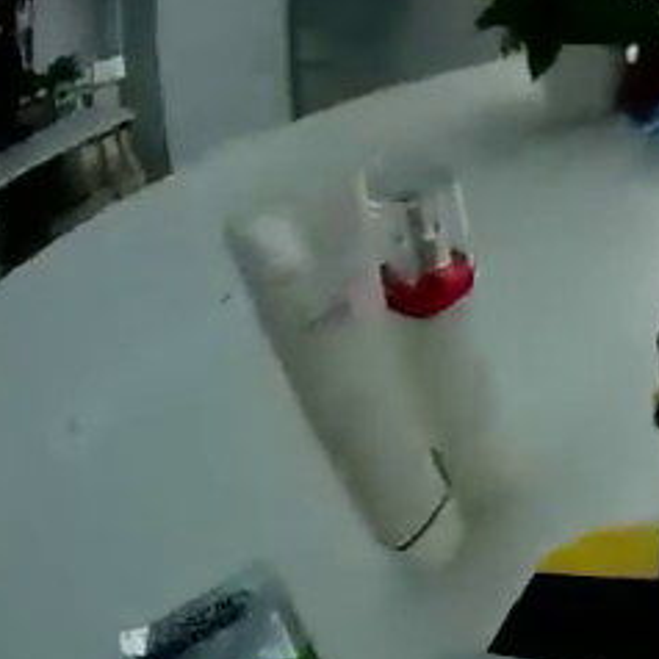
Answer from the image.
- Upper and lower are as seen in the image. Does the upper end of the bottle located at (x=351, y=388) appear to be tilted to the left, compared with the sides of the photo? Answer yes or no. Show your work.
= Ends: upper (x=282, y=203); lower (x=447, y=560)
Result: Yes.
